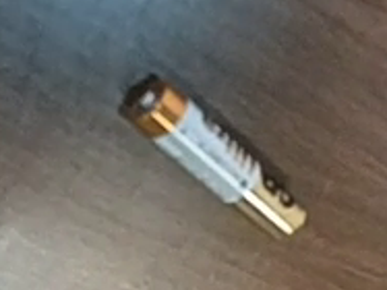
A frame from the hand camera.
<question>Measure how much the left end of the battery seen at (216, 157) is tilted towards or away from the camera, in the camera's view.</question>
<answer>28 degrees towards</answer>
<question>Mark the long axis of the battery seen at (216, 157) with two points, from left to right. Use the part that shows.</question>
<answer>(133, 84) and (298, 230)</answer>
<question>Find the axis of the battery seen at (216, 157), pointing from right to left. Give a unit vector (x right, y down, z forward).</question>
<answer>[-0.68, -0.60, -0.43]</answer>
